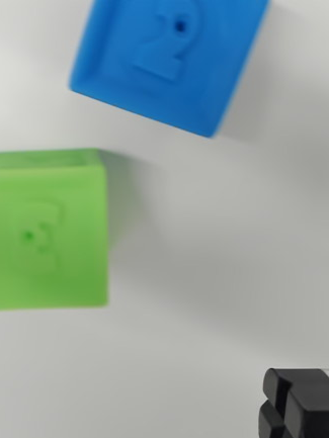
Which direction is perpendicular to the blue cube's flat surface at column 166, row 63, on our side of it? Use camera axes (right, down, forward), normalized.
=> x=0.15, y=0.22, z=-0.96
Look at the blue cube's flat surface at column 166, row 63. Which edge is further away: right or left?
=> the right edge
